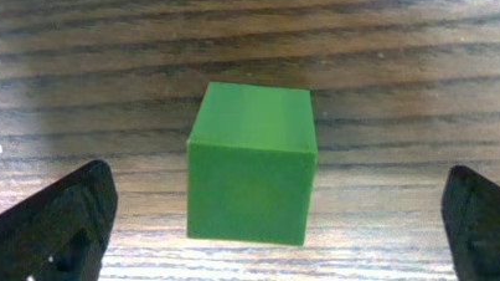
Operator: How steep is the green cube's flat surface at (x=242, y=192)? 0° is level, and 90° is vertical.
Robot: 2 degrees
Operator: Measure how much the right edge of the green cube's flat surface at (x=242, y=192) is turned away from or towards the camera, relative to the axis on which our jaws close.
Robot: 0 degrees
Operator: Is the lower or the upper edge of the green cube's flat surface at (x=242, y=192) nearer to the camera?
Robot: the upper edge
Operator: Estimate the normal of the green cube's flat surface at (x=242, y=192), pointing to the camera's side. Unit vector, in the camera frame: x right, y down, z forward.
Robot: (-0.07, 0.52, -0.85)
